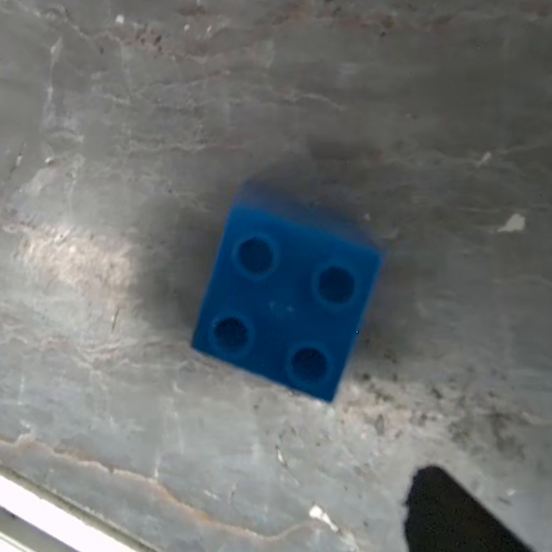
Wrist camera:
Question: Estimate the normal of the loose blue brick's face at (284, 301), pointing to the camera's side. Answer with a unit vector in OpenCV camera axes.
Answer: x=0.02, y=0.26, z=-0.97

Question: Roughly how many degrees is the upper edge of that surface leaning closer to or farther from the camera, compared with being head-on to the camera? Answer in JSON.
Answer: {"direction": "closer", "degrees": 17}

